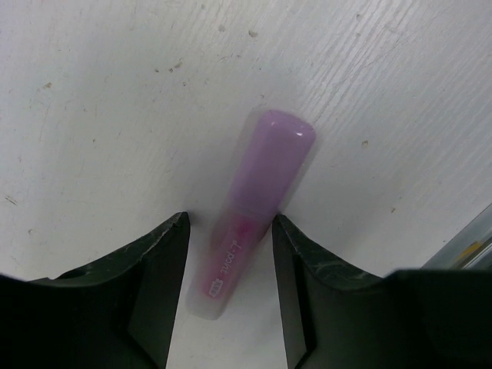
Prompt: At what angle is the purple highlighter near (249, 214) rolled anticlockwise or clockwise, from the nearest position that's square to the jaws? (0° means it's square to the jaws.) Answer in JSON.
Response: {"direction": "clockwise", "degrees": 24}

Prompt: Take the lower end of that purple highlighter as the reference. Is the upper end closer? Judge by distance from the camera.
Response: Yep.

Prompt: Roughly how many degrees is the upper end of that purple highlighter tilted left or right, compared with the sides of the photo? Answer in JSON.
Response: {"direction": "right", "degrees": 25}

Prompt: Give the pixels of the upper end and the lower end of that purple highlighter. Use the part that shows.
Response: (295, 116) and (200, 316)

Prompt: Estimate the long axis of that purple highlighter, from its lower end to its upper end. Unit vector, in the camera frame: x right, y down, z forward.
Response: [0.38, -0.84, -0.39]

